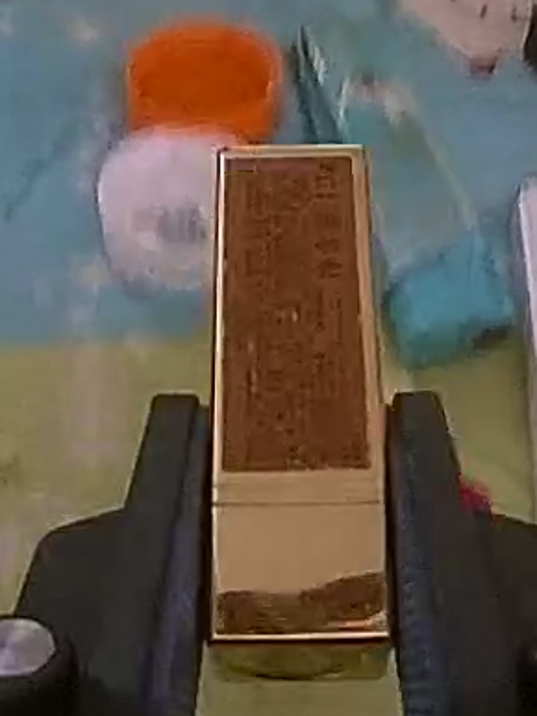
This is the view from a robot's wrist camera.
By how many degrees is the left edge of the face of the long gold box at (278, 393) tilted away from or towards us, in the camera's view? Towards us by 1 degree.
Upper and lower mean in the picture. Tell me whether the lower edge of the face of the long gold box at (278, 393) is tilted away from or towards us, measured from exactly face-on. Towards us.
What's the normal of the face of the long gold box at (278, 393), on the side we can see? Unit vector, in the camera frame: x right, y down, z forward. (0.01, -0.48, -0.88)
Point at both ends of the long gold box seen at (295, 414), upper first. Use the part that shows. (294, 146) and (297, 680)
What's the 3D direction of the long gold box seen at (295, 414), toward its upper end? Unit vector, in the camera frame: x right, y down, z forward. (0.01, -0.88, 0.48)
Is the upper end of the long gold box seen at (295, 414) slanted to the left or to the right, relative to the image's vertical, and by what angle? 0 degrees.
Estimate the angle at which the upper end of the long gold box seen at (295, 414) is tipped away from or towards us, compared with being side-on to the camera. Away from us by 27 degrees.
